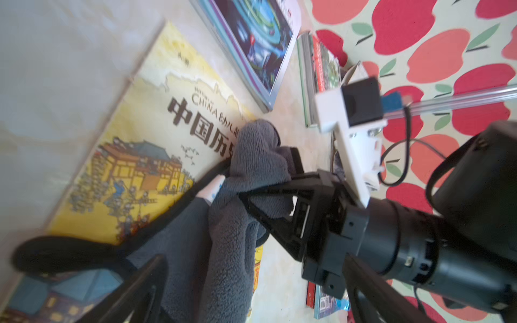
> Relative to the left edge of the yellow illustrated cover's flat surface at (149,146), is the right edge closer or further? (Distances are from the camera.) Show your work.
Normal (right, down, forward): x=0.80, y=-0.05, z=-0.59
Result: Further.
